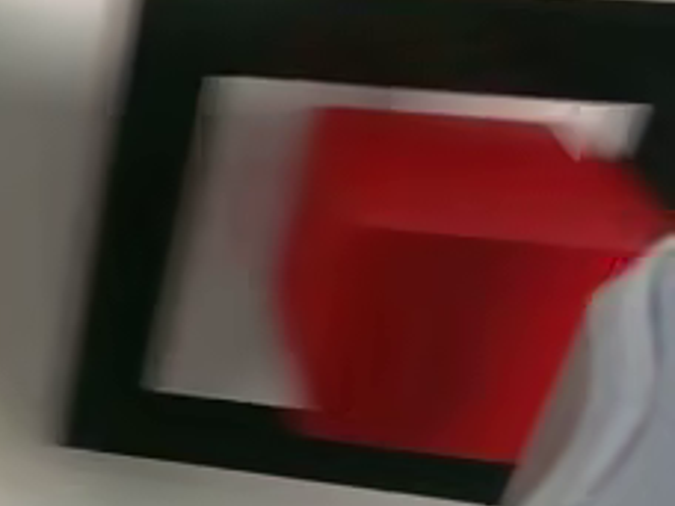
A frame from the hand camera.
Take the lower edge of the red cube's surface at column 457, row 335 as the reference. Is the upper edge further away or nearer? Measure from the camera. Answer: Nearer
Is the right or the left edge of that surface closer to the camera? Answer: The left edge
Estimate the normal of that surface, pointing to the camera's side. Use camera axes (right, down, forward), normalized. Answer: [0.17, 0.49, -0.86]
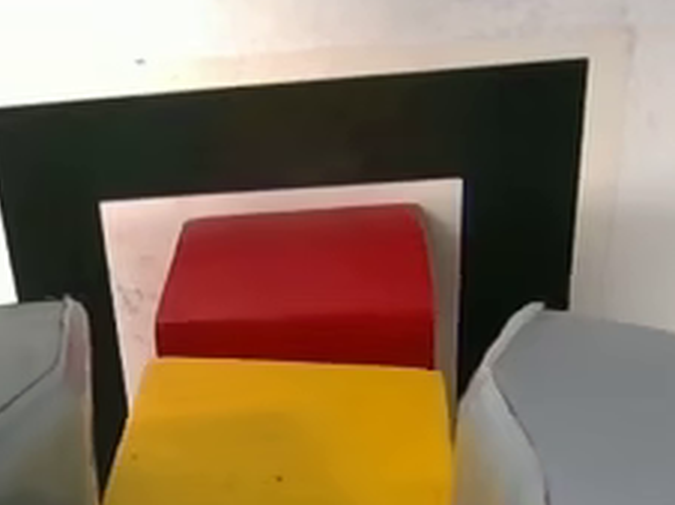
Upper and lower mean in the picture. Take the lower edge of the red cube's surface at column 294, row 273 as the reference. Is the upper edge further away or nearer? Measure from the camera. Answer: Further away
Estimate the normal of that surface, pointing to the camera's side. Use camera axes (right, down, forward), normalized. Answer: [-0.07, -0.89, -0.45]
